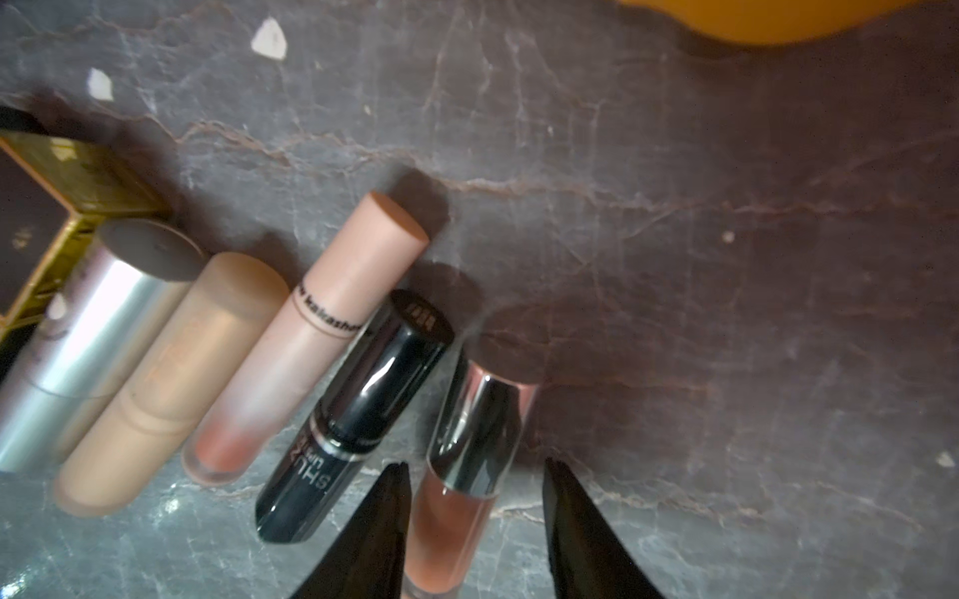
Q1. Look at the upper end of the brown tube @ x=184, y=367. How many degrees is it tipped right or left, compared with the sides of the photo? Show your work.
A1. Ends: upper x=259, y=261; lower x=79, y=515
Result: right by 35 deg

